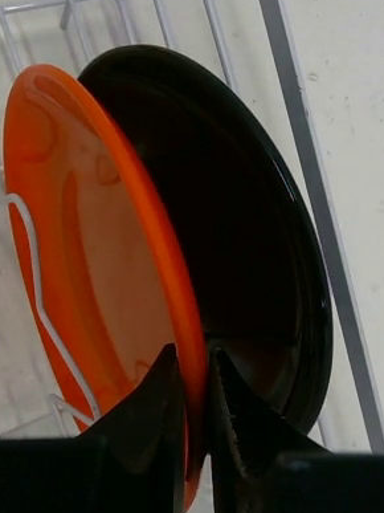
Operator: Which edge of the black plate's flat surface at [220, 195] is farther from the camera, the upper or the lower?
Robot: the lower edge
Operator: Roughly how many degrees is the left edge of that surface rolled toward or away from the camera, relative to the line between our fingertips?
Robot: 45° away from the camera
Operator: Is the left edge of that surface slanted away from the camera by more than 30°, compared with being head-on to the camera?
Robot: yep
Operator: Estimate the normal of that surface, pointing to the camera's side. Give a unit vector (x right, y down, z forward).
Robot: [-0.71, 0.29, -0.64]
